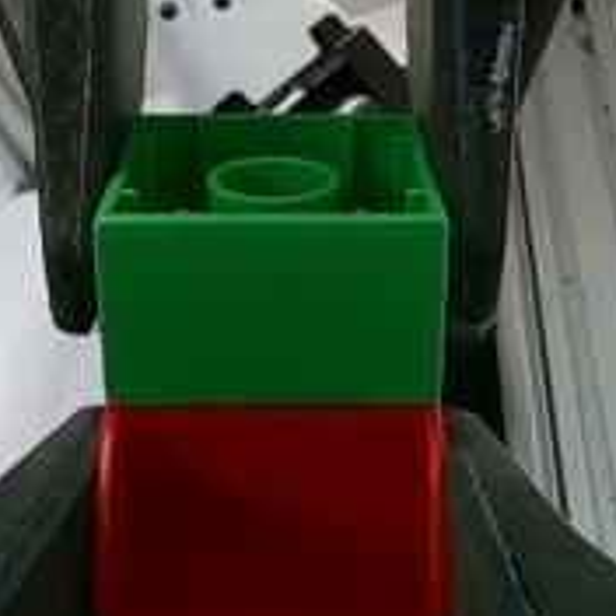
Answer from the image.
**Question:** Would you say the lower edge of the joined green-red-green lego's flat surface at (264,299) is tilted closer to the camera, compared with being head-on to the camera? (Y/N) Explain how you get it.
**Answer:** Normal (right, down, forward): (0.01, 0.32, -0.95)
Result: N

